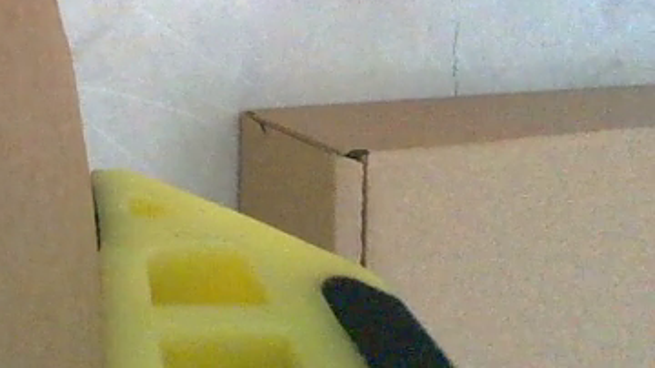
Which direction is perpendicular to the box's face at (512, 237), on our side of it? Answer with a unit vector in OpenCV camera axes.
(0.61, 0.29, -0.74)
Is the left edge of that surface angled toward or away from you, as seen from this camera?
toward me
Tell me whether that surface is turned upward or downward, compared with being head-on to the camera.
downward
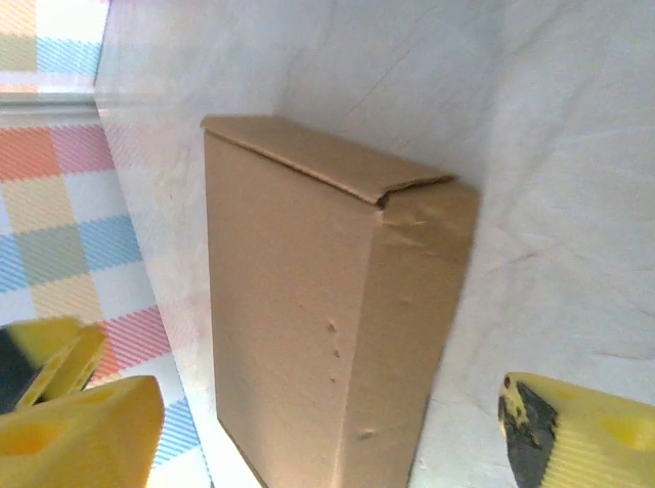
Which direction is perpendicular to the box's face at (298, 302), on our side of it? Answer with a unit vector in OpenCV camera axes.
(-0.75, 0.23, -0.62)
